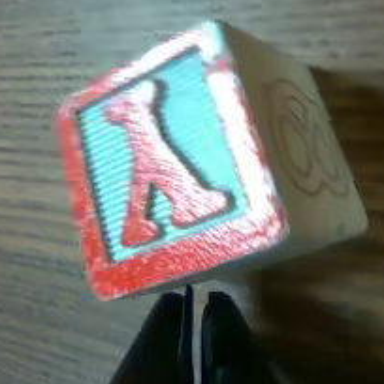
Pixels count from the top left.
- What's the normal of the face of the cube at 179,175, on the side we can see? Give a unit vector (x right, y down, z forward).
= (-0.55, 0.00, -0.84)
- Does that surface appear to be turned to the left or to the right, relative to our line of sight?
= left
